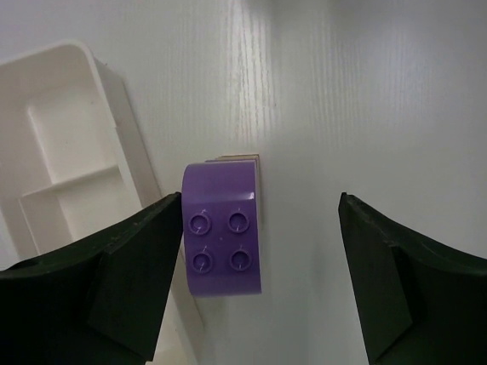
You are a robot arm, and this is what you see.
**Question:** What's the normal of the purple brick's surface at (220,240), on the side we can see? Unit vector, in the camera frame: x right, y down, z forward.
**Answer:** (-0.05, 0.13, -0.99)

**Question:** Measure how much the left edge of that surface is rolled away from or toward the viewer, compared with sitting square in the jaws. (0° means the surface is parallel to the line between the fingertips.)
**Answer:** Toward the viewer by 2°.

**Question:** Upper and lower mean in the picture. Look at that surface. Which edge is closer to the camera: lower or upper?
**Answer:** The upper edge.

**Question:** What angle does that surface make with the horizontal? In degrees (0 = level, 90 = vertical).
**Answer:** 2°.

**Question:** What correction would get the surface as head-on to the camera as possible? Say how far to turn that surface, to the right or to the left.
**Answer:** Turn it to the right by 7°.

